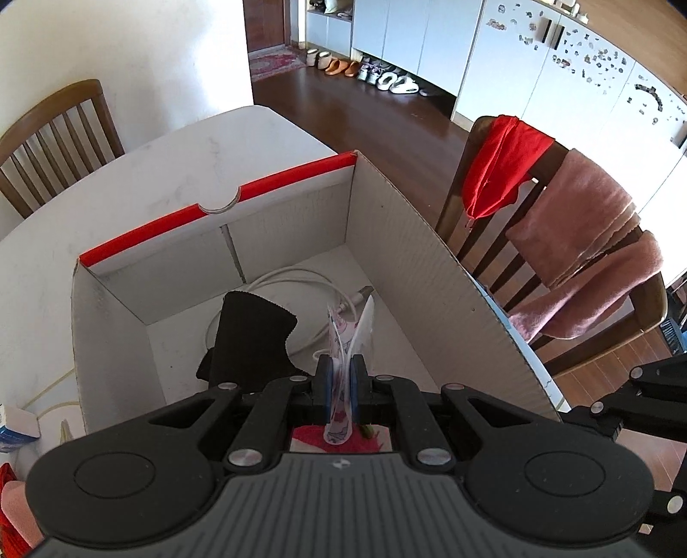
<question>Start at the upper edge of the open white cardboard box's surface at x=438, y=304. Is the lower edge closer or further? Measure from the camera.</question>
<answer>further</answer>
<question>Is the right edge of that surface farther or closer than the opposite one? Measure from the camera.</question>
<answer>closer</answer>
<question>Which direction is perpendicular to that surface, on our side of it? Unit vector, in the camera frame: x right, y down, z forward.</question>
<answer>x=-0.88, y=0.36, z=-0.32</answer>
